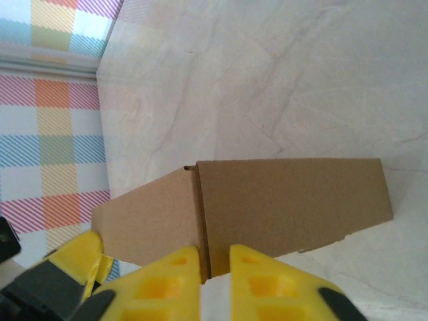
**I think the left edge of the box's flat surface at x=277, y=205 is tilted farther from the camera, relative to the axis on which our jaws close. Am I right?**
nope

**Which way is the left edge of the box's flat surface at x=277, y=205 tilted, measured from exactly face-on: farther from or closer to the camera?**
closer to the camera

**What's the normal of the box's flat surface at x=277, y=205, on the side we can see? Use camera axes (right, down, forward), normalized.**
[0.53, -0.20, -0.83]

